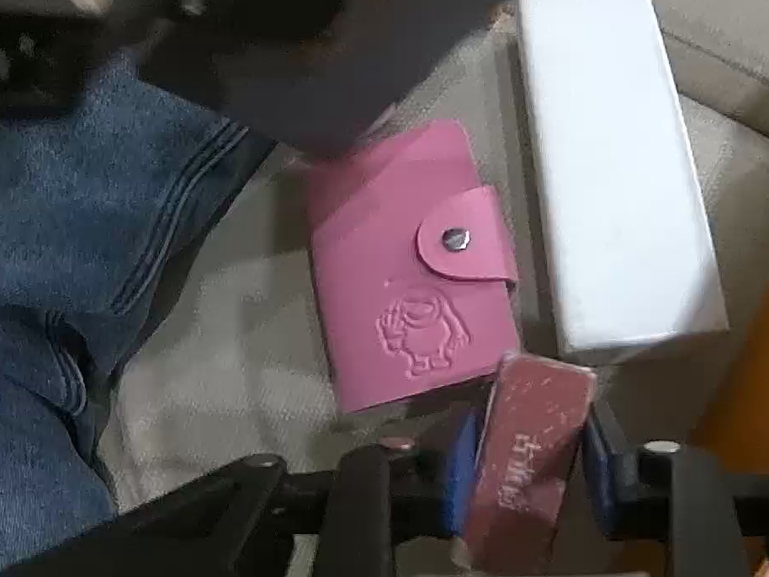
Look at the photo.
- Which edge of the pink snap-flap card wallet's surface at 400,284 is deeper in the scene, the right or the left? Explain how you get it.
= Normal (right, down, forward): (-0.36, -0.18, -0.92)
Result: Left.
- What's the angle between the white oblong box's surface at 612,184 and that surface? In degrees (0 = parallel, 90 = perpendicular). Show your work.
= Normal (right, down, forward): (-0.22, -0.27, -0.94)
Other normal: (-0.36, -0.18, -0.92)
Result: 10 degrees.
